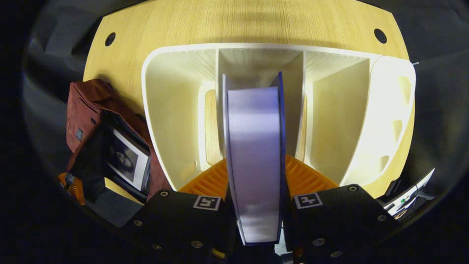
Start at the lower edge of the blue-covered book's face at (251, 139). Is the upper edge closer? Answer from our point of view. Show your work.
Normal (right, down, forward): [-0.08, 0.15, -0.99]
Result: Yep
